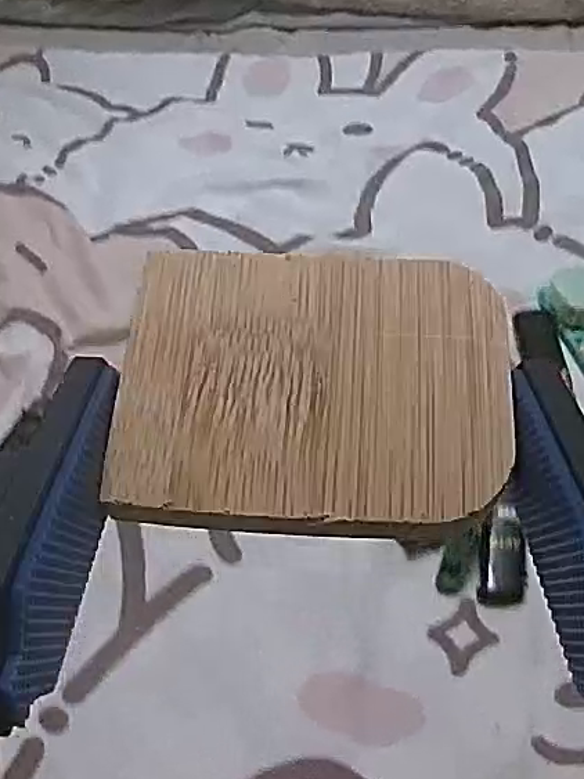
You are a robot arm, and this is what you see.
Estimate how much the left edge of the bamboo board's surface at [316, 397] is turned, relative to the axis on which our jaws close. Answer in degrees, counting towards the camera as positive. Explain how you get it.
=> Normal (right, down, forward): (-0.04, -0.42, -0.90)
Line between the fingertips: (1.00, 0.01, -0.02)
Result: -1
